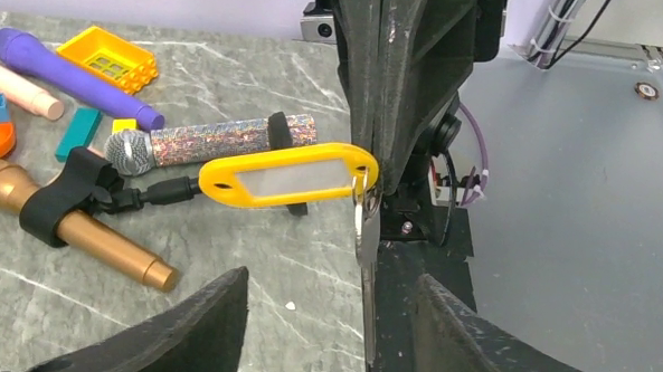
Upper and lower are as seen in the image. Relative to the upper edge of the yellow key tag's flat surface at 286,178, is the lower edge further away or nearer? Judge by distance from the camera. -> further away
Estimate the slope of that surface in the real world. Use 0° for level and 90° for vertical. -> 86 degrees
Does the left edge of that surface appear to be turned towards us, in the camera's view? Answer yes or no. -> no
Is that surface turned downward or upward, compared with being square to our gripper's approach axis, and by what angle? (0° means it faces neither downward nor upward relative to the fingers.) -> down by 1 degree
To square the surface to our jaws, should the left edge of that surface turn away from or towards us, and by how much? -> turn it towards us by 3 degrees
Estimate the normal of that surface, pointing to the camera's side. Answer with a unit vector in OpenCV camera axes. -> [-0.08, 0.74, -0.67]
